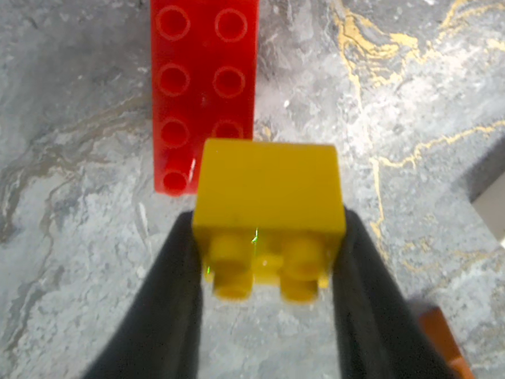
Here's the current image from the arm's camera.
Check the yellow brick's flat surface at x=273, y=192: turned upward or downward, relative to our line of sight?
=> Up.
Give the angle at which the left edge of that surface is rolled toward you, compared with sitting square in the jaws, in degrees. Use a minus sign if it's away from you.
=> 2
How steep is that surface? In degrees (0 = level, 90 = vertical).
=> 65°.
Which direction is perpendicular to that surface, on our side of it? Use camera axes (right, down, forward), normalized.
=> (-0.01, -0.46, -0.89)
